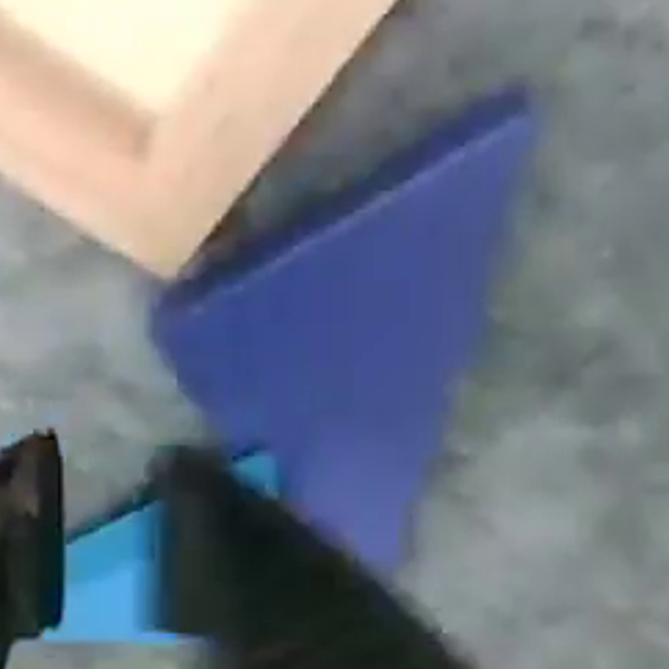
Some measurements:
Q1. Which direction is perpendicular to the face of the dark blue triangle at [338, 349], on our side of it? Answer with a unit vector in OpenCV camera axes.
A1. x=0.10, y=0.47, z=-0.88

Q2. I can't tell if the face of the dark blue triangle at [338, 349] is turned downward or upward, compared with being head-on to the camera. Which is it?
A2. down

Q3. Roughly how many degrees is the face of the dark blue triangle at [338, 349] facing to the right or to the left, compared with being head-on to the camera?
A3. 6° right

